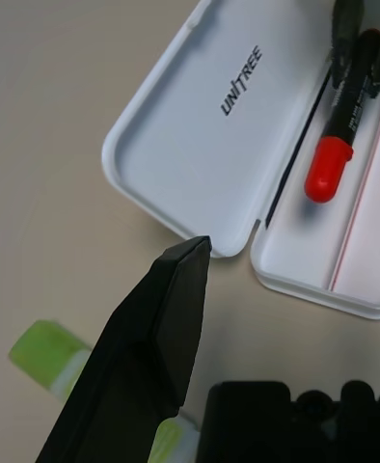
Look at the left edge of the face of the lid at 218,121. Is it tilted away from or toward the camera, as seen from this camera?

Toward

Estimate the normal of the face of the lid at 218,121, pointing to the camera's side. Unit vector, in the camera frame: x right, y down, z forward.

[0.62, 0.01, -0.79]

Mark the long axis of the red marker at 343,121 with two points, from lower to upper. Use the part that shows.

315,202 and 374,29

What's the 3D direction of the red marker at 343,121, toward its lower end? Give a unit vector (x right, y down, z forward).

[-0.40, 0.85, -0.34]

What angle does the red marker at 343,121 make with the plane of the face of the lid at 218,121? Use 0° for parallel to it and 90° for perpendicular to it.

1 degree

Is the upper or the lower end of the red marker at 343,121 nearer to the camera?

Lower

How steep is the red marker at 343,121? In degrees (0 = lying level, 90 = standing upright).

1 degree

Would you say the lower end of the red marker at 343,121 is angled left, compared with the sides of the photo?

Yep

